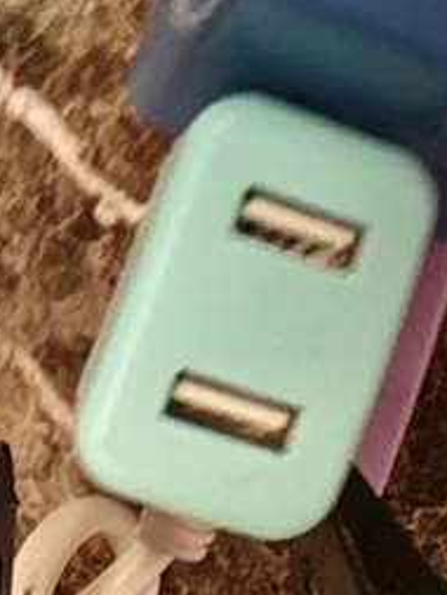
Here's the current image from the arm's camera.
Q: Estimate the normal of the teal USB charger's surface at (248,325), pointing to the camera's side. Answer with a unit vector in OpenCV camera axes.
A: x=0.12, y=0.06, z=-0.99
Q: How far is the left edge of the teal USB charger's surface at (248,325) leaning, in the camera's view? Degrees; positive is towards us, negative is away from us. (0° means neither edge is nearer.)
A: 9
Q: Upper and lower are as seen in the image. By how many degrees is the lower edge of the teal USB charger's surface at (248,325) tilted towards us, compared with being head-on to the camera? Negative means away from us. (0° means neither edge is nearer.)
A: -5
